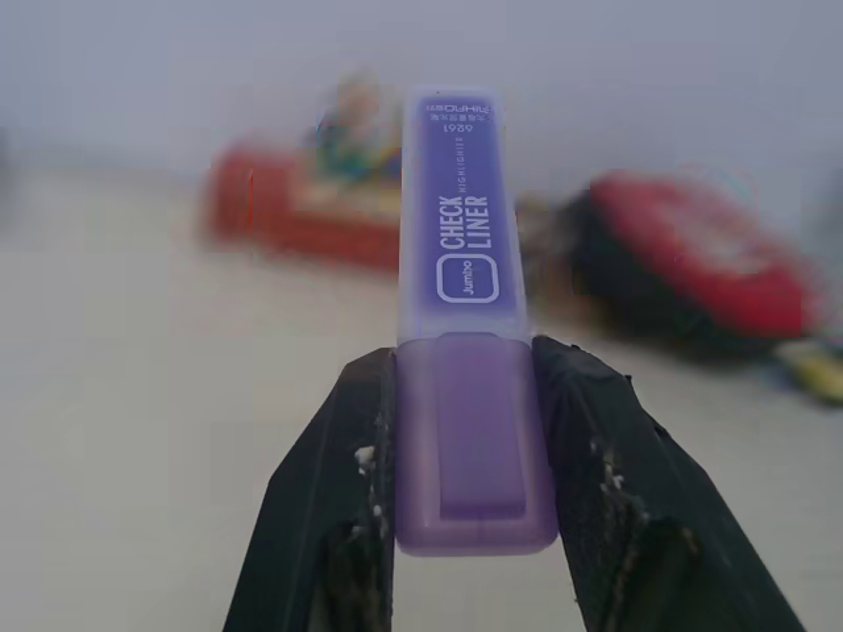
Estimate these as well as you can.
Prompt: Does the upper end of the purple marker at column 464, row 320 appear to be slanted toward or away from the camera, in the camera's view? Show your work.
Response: Ends: upper column 448, row 87; lower column 480, row 554
Axis, lower to upper (right, down, forward): x=-0.01, y=-0.81, z=0.59
Result: Away from the camera.

